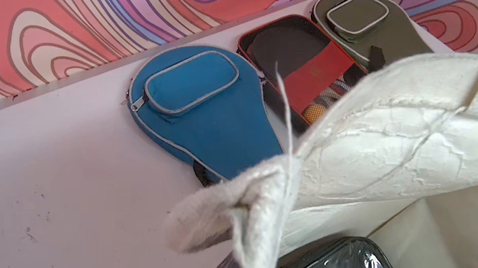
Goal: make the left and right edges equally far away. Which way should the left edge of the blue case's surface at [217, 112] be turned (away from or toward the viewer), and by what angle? turn it 7 deg away from the viewer
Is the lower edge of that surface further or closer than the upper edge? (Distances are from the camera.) closer
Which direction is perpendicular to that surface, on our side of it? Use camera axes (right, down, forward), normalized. [0.15, -0.54, -0.83]
